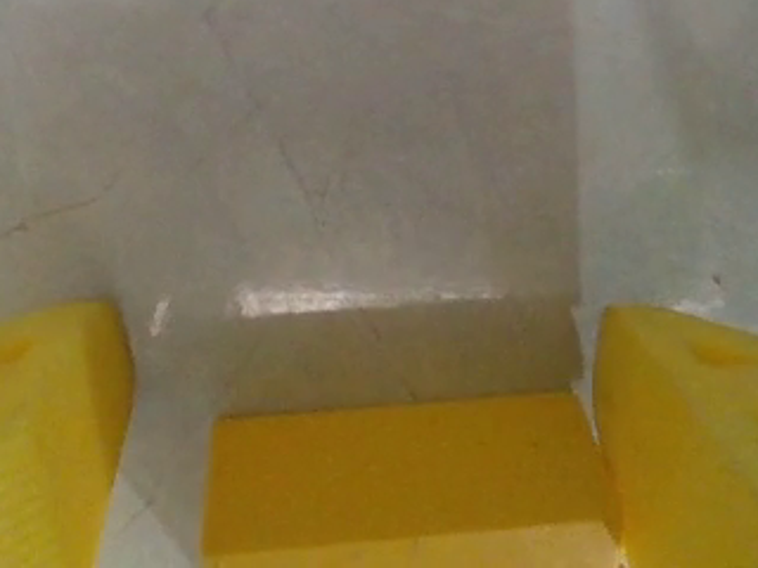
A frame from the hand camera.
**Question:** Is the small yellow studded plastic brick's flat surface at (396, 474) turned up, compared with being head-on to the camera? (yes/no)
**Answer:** yes

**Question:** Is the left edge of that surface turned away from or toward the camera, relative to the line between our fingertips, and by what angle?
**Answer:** 2 deg away

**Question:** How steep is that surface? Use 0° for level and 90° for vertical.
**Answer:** 89 deg

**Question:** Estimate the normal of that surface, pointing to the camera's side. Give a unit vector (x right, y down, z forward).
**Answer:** x=-0.02, y=-0.80, z=-0.60

